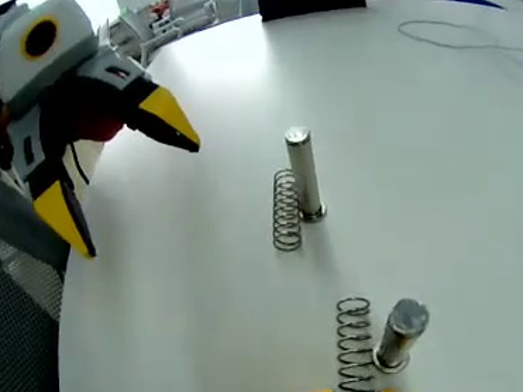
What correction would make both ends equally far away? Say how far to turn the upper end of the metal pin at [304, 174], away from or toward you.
Turn it 45° away from me

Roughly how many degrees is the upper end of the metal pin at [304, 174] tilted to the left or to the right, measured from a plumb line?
0°

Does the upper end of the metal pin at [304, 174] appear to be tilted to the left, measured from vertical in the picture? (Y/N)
Y

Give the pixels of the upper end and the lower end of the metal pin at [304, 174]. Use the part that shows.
[295, 127] and [314, 221]

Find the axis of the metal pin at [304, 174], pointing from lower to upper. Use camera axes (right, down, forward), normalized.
x=-0.27, y=-0.66, z=-0.70

